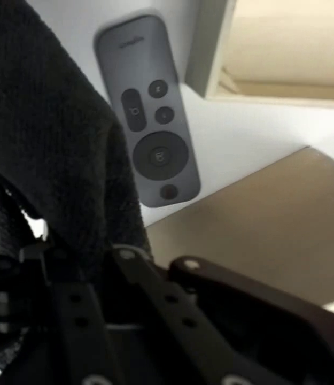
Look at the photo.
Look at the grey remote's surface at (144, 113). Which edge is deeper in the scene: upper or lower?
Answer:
Lower
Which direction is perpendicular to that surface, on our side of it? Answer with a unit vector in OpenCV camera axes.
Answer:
(0.13, 0.39, -0.91)
